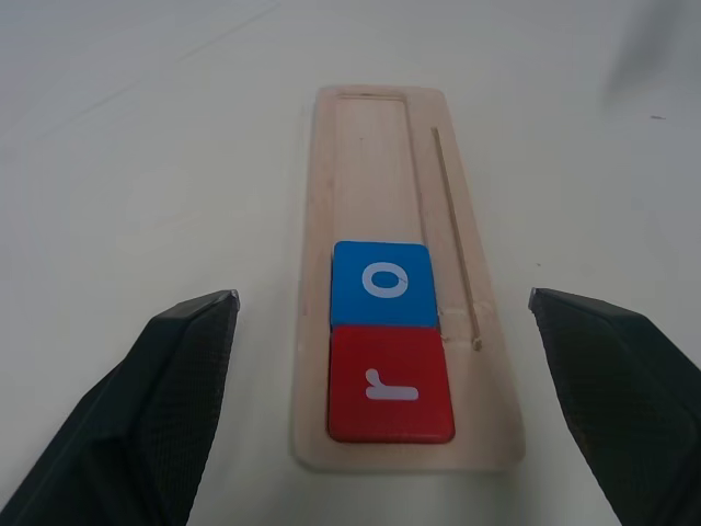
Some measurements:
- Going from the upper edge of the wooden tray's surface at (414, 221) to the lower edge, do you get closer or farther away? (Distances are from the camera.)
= Closer.
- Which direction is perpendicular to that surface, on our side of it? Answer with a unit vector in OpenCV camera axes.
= (0.04, -0.61, -0.79)
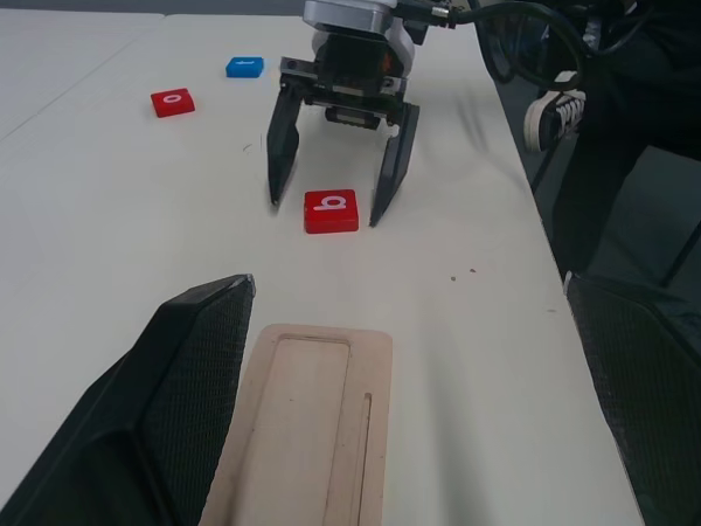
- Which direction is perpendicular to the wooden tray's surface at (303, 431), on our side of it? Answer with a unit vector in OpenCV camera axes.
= (-0.02, -0.74, -0.67)
